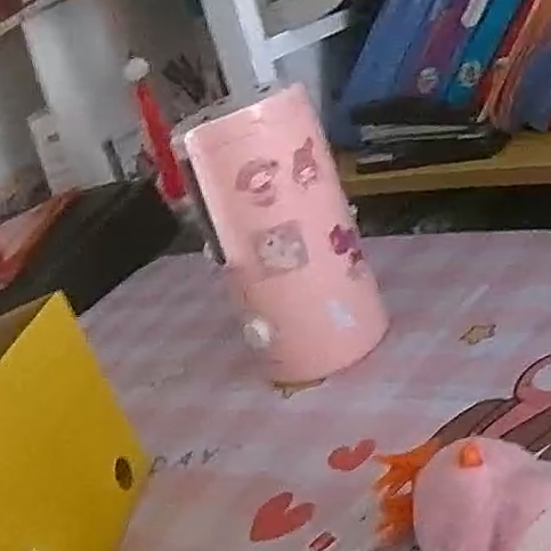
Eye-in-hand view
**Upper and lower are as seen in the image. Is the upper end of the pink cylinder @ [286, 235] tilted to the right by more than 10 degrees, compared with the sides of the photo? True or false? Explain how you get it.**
Ends: upper [241, 97]; lower [337, 372]
Result: false

